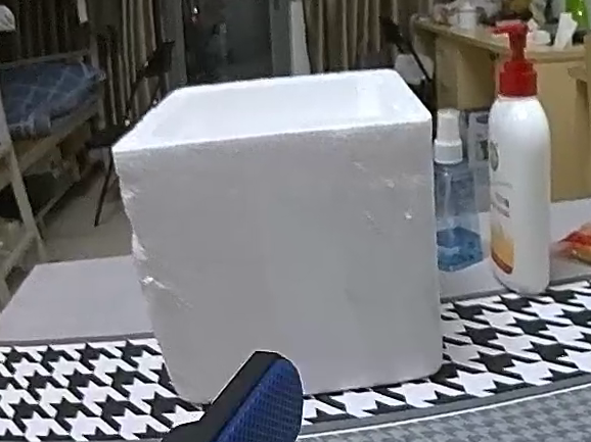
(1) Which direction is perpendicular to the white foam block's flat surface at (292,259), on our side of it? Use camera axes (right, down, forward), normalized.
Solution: (-0.02, 0.37, -0.93)
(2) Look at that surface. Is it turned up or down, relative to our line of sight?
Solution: down
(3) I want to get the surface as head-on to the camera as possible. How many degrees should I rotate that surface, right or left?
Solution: turn it 1 degree right
